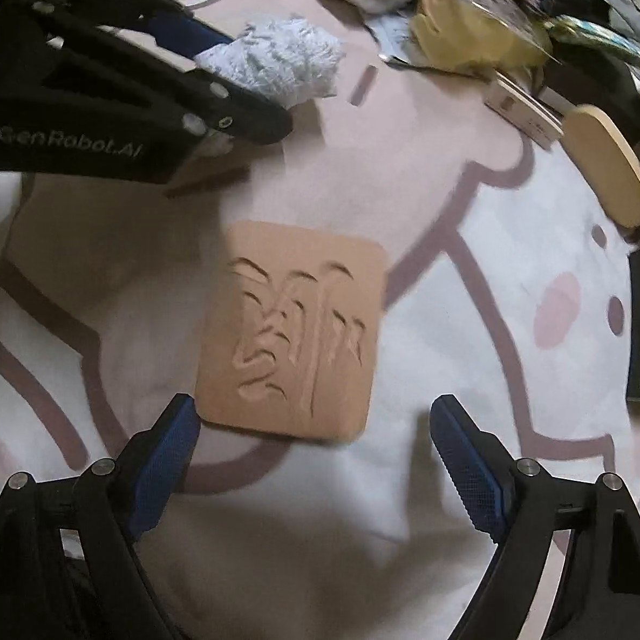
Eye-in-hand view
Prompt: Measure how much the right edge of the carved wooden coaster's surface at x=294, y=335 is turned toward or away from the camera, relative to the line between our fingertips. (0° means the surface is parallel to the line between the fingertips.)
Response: Away by 5 degrees

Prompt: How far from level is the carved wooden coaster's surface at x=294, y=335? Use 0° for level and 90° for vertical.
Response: 1 degree

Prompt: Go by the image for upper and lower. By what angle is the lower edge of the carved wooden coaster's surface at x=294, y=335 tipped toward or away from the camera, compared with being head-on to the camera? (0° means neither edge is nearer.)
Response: Toward by 7 degrees

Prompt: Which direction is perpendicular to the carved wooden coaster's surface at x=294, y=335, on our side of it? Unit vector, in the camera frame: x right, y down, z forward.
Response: (0.11, -0.17, -0.98)

